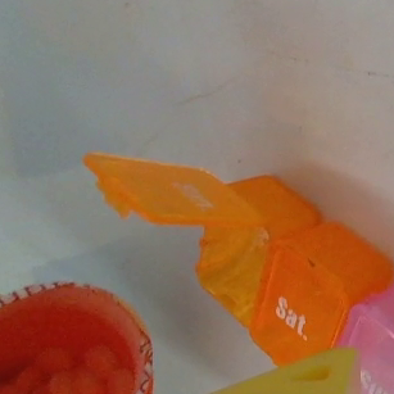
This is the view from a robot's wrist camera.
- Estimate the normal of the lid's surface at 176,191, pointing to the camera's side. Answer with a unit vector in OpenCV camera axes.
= [0.46, -0.79, -0.40]
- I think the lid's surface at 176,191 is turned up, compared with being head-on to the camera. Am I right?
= yes
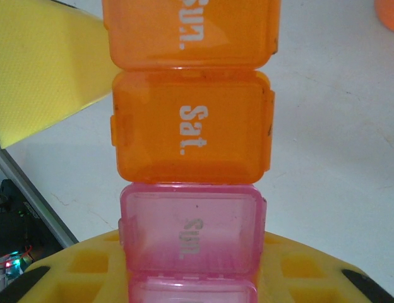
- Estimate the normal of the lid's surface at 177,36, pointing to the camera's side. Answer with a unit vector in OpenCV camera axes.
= [-0.07, 0.20, -0.98]
